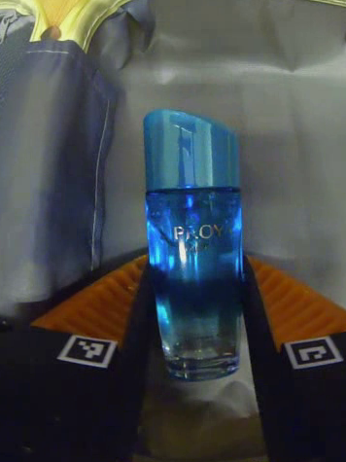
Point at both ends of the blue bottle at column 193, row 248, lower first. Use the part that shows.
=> column 201, row 384 and column 188, row 109
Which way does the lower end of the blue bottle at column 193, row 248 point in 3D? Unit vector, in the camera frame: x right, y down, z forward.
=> [0.04, 0.99, 0.17]
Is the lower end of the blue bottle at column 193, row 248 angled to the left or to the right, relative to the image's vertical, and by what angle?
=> To the right by 3°.
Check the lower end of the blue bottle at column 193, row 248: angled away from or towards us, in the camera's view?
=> Away from us.
